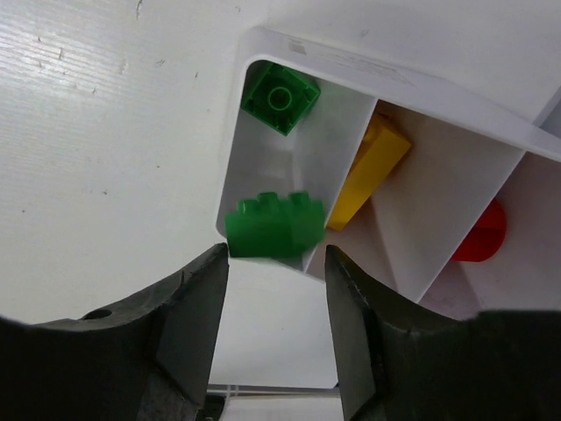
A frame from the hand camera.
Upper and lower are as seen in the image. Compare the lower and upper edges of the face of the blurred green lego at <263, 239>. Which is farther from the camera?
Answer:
lower
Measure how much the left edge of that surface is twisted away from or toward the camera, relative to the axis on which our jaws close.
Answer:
3 degrees away
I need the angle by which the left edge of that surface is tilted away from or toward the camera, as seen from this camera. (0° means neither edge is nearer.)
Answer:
8 degrees away
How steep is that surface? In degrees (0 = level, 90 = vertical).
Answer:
26 degrees
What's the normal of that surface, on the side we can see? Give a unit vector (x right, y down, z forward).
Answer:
(-0.09, 0.24, -0.97)
